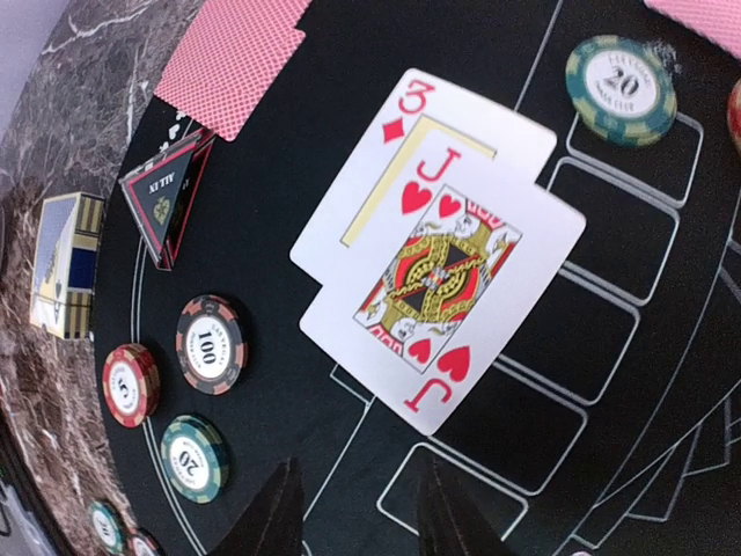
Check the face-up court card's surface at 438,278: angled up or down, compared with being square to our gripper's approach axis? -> up
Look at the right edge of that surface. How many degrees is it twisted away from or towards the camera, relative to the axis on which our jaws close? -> towards the camera by 22°
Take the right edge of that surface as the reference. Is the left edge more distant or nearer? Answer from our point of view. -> more distant
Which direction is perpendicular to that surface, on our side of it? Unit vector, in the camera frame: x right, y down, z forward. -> x=-0.36, y=-0.08, z=-0.93
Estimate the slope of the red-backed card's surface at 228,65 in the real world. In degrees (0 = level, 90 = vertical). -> 1°
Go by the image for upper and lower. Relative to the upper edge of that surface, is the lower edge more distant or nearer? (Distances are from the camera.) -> nearer
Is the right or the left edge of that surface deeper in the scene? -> the left edge
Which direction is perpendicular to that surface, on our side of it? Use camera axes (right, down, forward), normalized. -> x=-0.35, y=-0.08, z=-0.93
